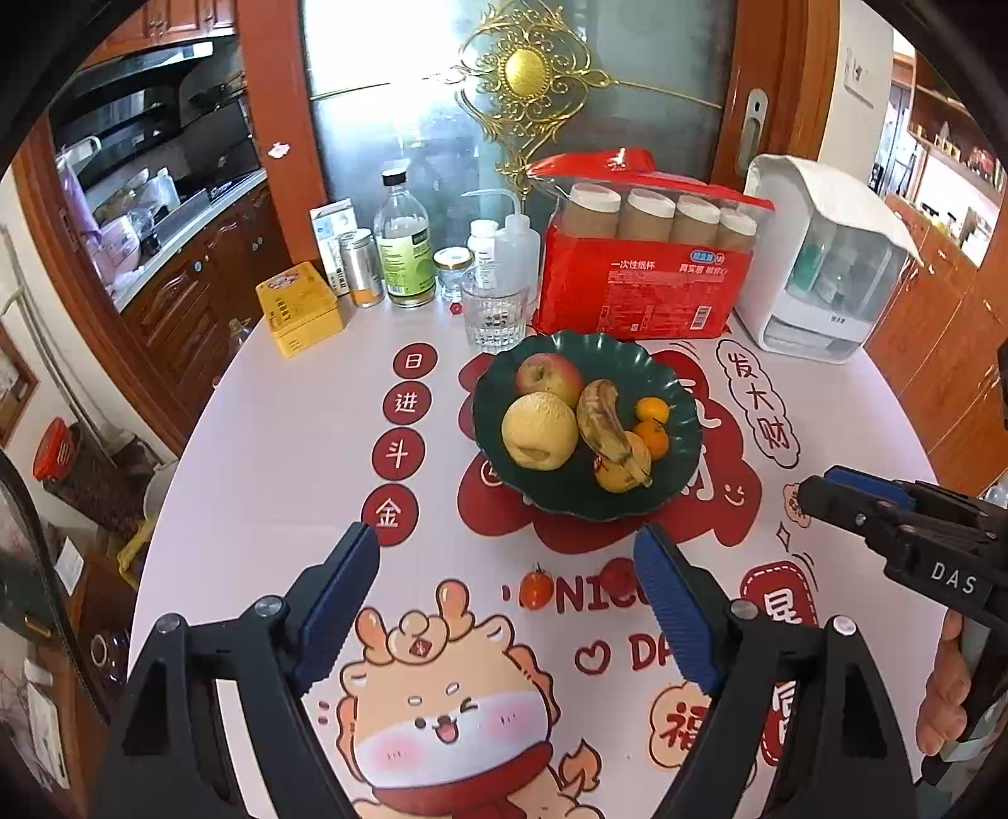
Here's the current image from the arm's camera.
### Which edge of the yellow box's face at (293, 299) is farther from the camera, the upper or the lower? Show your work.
Normal (right, down, forward): (0.01, -0.64, -0.77)
Result: upper

